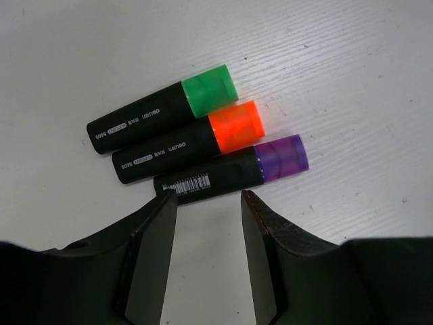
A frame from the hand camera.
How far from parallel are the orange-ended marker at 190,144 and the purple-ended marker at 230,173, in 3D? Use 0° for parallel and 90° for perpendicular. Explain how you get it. Ends: right 261,117; left 116,172
Axis, left to right (right, down, forward): [0.93, -0.34, -0.09]
Other ends: right 305,150; left 156,195
Other axis, left to right: [0.95, -0.30, -0.09]
Result: 3°.
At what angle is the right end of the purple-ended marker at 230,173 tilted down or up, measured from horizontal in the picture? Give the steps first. Ends: right 305,150; left 156,195
Result: 17° up.
